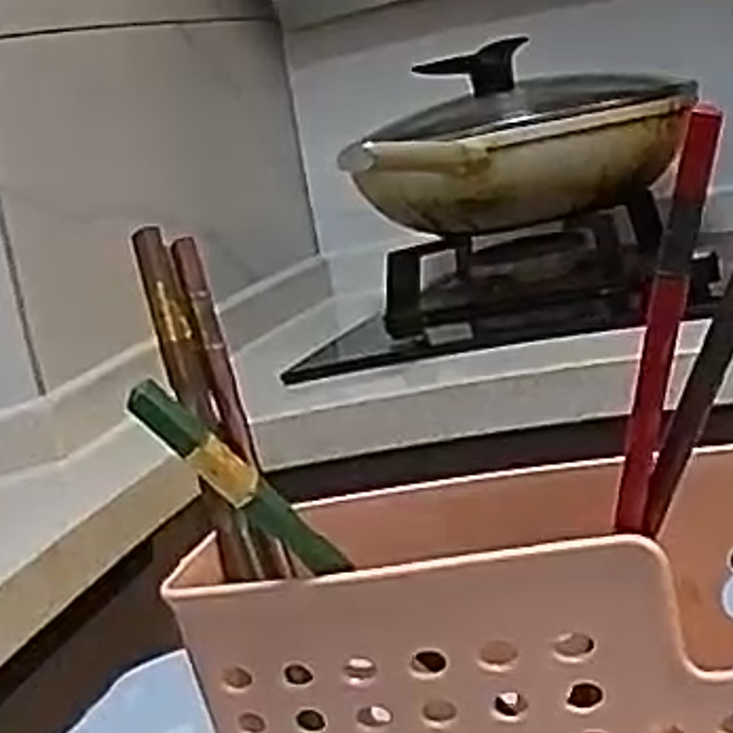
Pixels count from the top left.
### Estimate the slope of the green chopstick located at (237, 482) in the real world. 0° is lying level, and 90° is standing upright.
59°

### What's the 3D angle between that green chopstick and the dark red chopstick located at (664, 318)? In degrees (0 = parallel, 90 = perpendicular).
44°

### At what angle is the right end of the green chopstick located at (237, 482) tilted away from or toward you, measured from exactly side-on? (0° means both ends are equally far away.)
away from me by 19°

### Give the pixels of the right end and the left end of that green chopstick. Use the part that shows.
(342, 577) and (133, 387)

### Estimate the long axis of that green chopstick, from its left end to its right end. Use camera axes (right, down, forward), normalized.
[0.65, 0.68, 0.33]

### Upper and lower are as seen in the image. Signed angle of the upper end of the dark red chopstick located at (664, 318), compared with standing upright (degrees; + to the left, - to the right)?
-16

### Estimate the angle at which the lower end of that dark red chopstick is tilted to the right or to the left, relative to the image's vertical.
to the left by 11°

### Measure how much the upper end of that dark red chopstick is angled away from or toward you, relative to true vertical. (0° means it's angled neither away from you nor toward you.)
toward me by 5°

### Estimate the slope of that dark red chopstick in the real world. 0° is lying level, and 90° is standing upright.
73°

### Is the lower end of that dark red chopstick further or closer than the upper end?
further

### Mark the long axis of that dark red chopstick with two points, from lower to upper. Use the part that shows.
(626, 534) and (707, 104)

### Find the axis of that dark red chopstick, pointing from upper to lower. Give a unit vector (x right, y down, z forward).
[-0.05, 0.95, 0.31]

